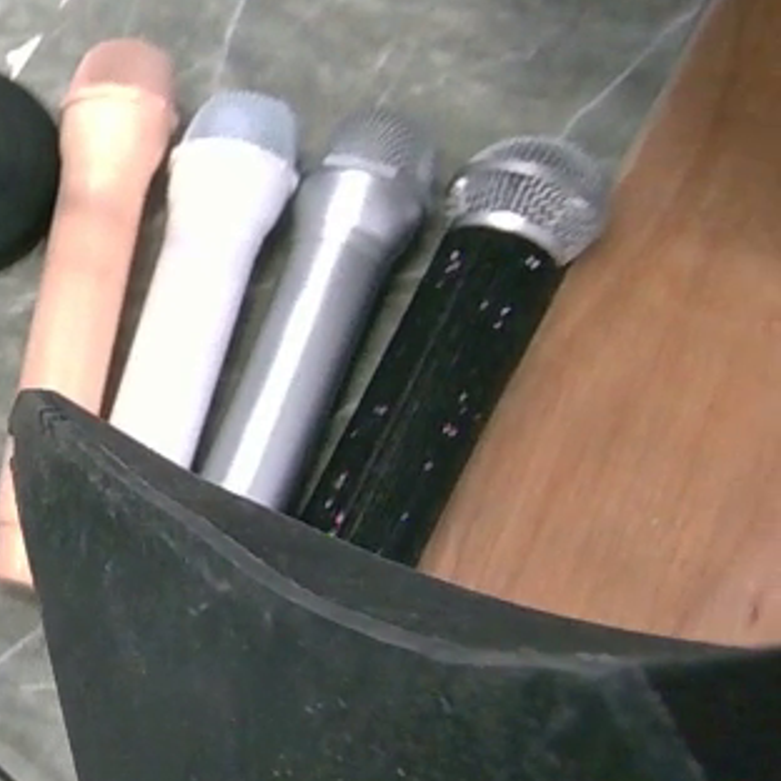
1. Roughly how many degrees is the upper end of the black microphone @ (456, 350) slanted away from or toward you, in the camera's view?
23 degrees away
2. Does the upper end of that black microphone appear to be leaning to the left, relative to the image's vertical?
no
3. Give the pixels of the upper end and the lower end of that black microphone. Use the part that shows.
(561, 140) and (357, 547)
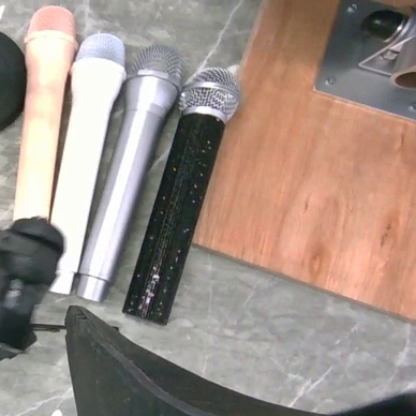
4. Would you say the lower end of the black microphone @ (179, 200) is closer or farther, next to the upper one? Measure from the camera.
closer
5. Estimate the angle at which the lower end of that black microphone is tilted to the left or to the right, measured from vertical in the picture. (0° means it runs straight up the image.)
17 degrees left
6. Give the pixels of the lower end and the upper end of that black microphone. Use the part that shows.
(142, 318) and (219, 68)
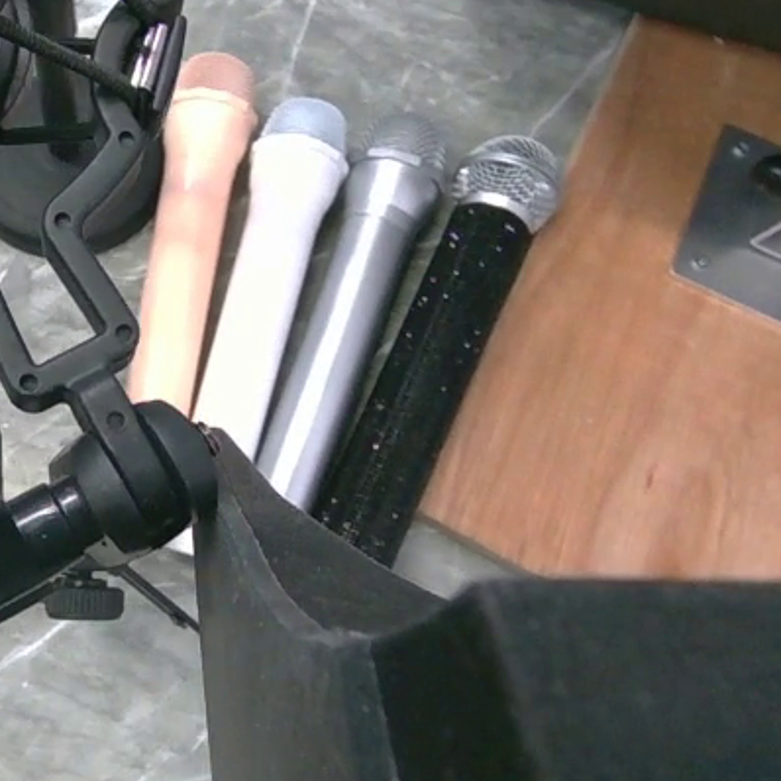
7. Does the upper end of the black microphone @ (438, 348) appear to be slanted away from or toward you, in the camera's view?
away
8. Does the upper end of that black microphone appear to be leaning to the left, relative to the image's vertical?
no
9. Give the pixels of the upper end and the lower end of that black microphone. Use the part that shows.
(528, 138) and (352, 548)
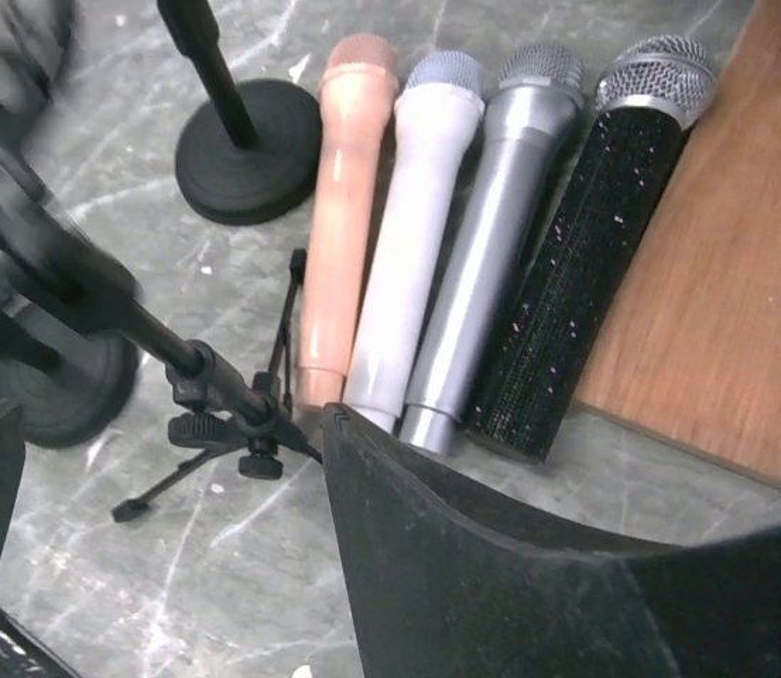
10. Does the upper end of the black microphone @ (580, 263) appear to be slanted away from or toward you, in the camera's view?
away
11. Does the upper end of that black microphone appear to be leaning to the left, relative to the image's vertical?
no
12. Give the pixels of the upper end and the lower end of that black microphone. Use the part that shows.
(677, 36) and (499, 452)
